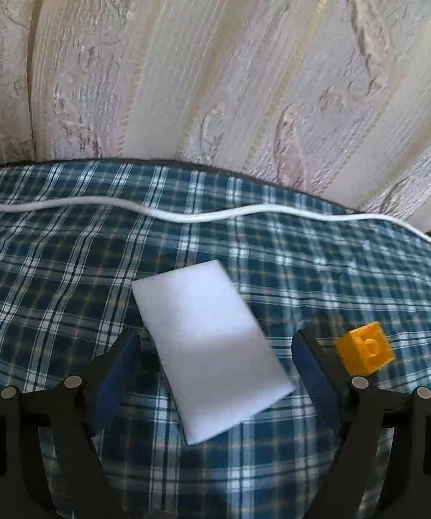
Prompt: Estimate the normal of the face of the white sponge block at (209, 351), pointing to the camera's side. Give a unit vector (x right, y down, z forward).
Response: (0.14, -0.62, -0.78)

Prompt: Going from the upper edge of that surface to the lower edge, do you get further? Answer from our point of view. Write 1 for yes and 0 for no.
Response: 0

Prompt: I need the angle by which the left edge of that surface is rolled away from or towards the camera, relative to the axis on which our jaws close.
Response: towards the camera by 7°

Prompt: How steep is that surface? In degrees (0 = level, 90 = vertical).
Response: 4°

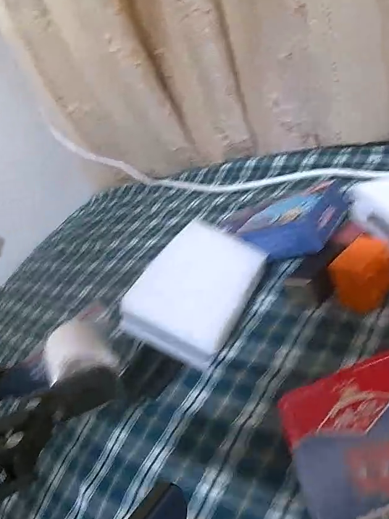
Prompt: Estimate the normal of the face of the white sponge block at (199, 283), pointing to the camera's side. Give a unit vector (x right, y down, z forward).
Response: (0.16, -0.65, -0.74)

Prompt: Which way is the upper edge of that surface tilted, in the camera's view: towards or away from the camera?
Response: away from the camera

